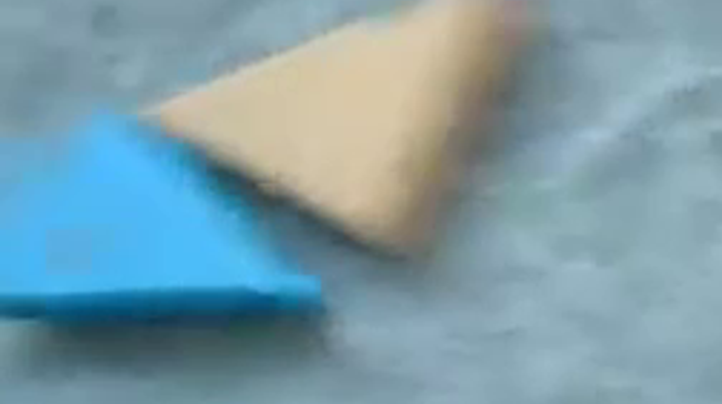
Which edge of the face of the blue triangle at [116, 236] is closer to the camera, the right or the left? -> Right.
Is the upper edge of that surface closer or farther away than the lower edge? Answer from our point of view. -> Farther away.
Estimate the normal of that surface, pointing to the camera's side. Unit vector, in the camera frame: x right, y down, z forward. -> (-0.52, -0.31, -0.79)
